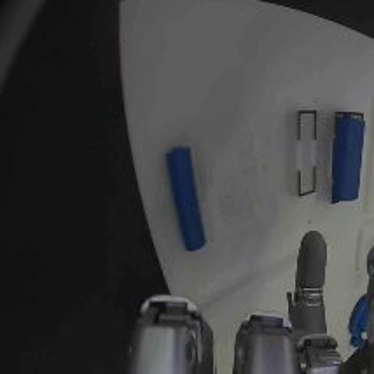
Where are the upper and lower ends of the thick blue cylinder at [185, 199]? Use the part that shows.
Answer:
[176, 147] and [196, 249]
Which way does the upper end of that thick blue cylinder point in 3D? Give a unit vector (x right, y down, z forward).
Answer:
[-0.24, -0.95, -0.22]
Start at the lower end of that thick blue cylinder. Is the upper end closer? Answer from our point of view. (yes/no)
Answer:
Yes.
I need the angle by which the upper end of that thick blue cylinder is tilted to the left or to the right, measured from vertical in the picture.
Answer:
To the left by 11 deg.
